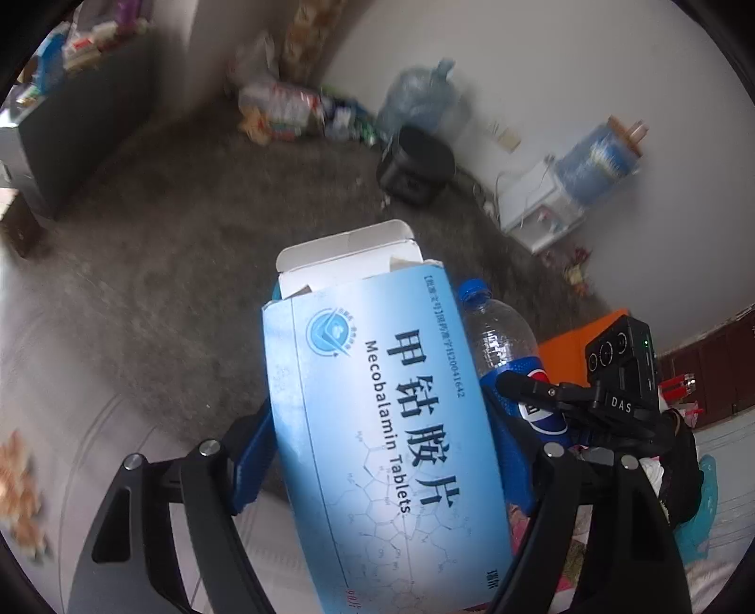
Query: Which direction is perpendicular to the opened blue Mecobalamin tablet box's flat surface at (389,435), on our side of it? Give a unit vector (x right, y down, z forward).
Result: [-0.11, -0.37, -0.92]
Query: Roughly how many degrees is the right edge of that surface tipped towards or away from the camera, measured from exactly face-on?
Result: towards the camera by 4 degrees
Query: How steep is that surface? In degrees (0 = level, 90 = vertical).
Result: 31 degrees
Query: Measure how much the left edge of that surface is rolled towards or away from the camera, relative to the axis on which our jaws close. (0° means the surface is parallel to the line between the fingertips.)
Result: away from the camera by 7 degrees
